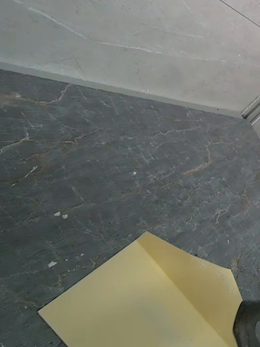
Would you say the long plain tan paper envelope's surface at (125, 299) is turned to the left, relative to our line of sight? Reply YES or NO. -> NO
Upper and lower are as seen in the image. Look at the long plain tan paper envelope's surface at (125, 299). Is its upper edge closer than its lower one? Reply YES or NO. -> NO
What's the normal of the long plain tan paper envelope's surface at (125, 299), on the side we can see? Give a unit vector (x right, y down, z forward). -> [0.54, -0.57, -0.62]
